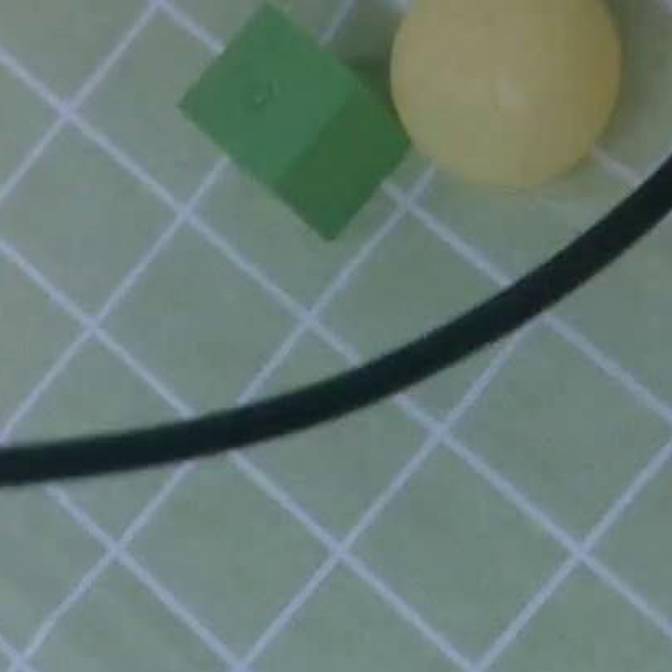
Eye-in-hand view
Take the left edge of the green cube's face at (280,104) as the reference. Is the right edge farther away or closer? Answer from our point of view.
closer
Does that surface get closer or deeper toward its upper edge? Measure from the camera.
deeper
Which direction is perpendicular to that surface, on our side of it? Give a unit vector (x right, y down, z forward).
x=-0.38, y=-0.31, z=-0.87
